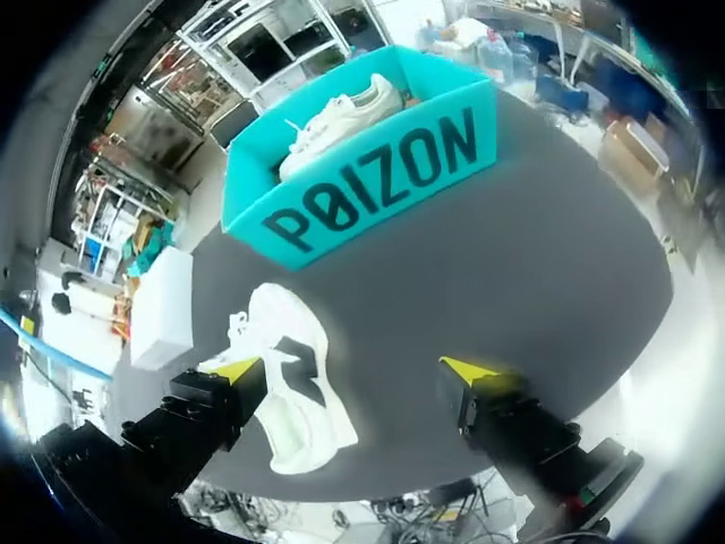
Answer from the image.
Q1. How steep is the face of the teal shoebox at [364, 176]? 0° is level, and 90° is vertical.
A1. 88 degrees.

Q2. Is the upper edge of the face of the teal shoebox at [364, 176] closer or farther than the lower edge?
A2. Closer.

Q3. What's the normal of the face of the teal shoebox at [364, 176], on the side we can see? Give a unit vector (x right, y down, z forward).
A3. (0.30, 0.83, -0.47)

